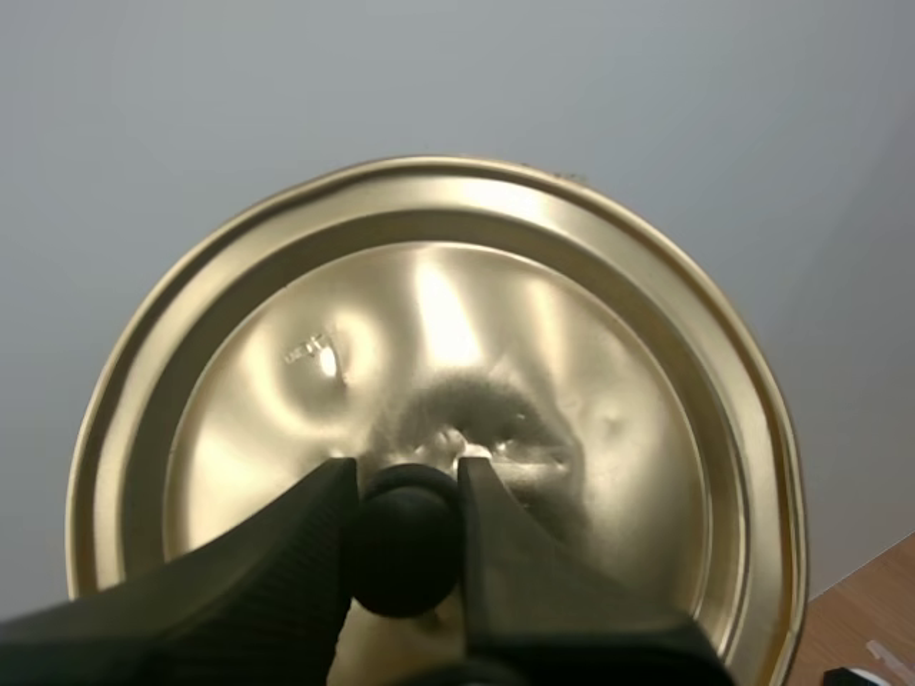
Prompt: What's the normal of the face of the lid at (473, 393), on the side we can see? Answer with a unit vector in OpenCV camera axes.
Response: [-0.10, -0.05, -0.99]

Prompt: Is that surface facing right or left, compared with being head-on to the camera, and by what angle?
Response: Left by 4°.

